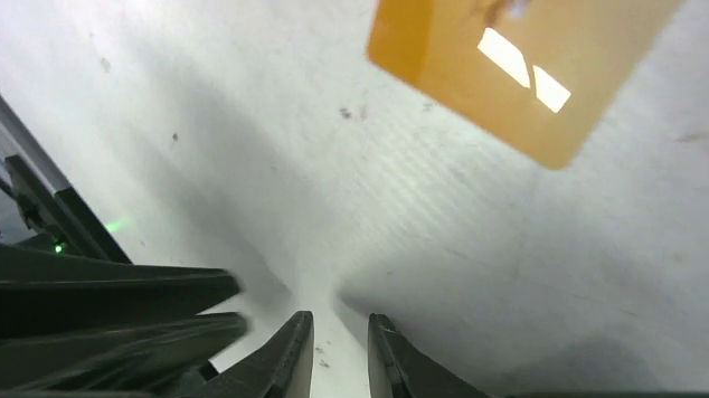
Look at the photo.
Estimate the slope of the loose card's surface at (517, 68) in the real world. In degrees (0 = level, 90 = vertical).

0°.

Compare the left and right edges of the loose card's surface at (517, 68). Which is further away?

The left edge.

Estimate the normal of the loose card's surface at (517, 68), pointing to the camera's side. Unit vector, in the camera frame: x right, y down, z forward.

(-0.63, 0.34, -0.69)

